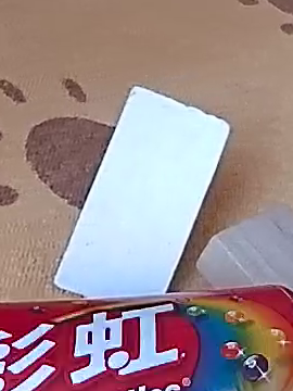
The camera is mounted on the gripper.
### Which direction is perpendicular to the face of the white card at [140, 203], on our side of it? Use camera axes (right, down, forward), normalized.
[0.03, -0.08, -1.00]

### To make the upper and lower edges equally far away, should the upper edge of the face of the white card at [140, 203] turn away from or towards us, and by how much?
turn it towards us by 4 degrees

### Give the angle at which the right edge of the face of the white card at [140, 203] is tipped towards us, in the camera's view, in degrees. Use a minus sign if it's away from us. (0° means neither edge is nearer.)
-1

